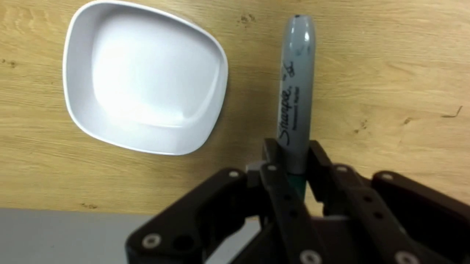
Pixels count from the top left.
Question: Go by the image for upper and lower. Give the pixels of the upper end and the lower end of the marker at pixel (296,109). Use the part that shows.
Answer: (300,14) and (291,197)

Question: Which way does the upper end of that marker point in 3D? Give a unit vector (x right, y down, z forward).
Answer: x=0.00, y=-0.98, z=-0.20

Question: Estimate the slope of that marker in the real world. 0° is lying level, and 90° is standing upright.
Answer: 18 degrees

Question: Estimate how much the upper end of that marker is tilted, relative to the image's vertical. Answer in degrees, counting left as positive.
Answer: -3

